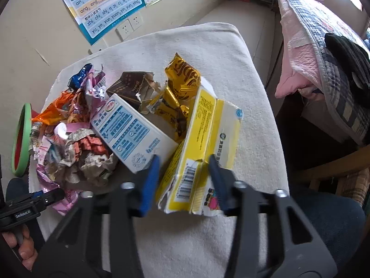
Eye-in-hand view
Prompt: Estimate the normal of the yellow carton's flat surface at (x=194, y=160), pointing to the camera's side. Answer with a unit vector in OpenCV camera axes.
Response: [0.47, -0.07, -0.88]

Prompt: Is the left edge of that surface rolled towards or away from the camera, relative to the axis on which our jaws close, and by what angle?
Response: towards by 28 degrees

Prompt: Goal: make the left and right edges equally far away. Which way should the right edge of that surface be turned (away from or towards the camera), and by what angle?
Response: turn it towards the camera by 32 degrees

